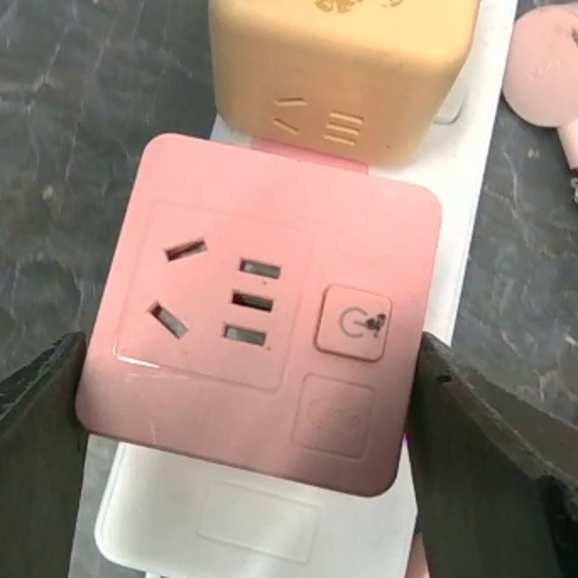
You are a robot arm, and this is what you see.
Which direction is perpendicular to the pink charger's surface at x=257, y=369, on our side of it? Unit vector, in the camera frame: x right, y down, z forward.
[0.05, -0.21, -0.98]
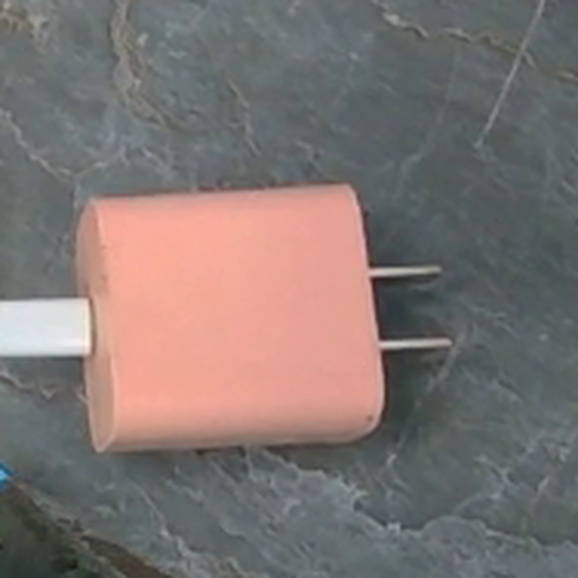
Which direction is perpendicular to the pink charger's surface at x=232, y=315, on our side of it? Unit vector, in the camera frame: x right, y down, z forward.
[0.26, -0.26, -0.93]
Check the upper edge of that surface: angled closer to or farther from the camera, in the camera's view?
farther
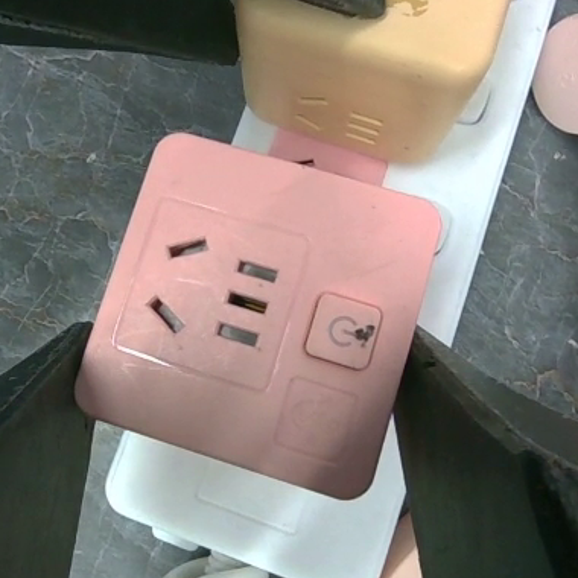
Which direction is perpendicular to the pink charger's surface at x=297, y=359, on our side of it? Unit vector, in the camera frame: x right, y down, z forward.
[-0.01, -0.09, -1.00]
